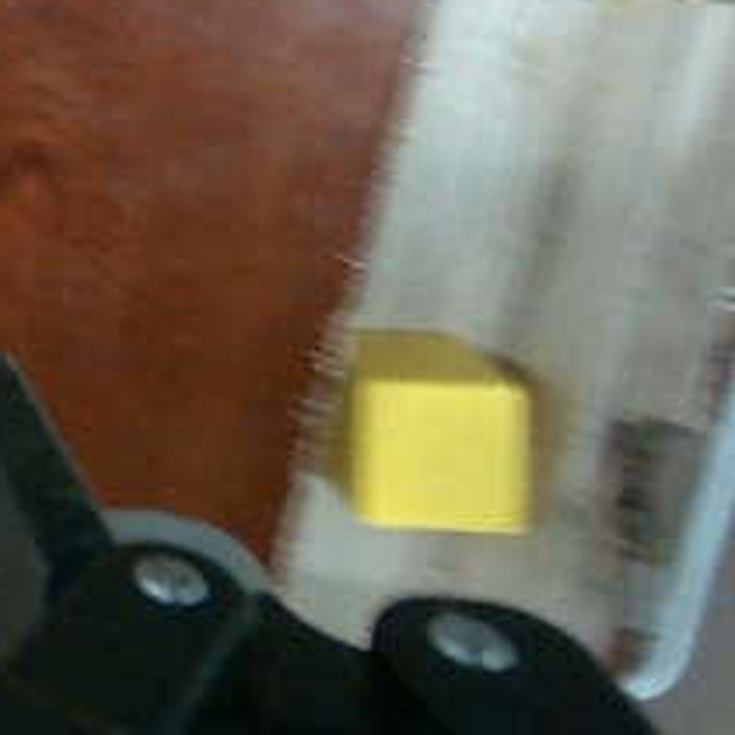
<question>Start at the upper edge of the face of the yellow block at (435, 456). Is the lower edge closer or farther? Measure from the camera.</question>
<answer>Farther</answer>
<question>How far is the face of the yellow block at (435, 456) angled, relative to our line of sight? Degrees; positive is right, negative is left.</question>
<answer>21</answer>
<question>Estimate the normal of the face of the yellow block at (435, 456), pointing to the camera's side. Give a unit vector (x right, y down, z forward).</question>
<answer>(0.31, 0.34, -0.89)</answer>
